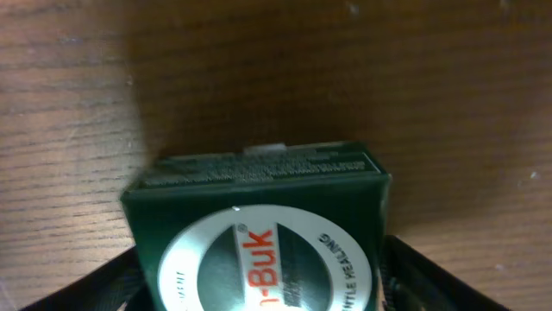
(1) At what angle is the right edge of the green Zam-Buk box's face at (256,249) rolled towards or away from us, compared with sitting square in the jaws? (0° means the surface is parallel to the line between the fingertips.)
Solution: away by 1°
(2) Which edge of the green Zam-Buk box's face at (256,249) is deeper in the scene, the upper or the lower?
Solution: lower
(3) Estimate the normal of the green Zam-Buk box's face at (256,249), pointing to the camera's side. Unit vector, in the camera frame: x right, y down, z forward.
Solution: [0.01, 0.30, -0.95]
